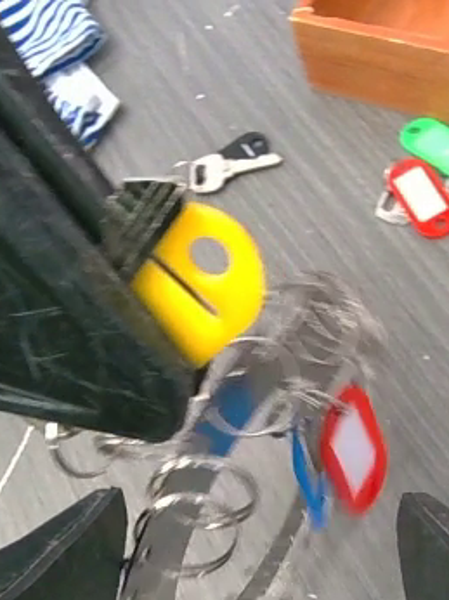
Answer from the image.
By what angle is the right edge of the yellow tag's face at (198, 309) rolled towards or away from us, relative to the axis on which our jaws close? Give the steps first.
Normal (right, down, forward): x=-0.17, y=0.37, z=-0.91
Line between the fingertips: x=1.00, y=-0.01, z=-0.07
Result: 6 degrees towards us
